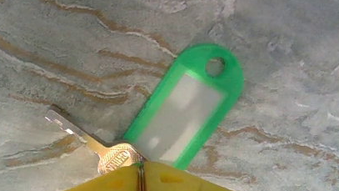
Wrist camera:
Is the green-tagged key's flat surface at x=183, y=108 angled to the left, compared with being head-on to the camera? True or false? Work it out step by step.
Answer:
Normal (right, down, forward): x=0.18, y=0.39, z=-0.91
Result: false
